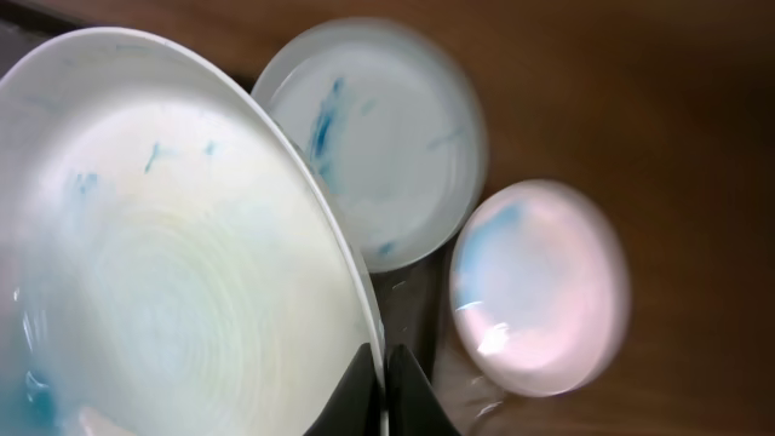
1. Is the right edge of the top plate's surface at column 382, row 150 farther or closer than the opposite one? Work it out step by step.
Normal (right, down, forward): (0.31, -0.03, -0.95)
Result: farther
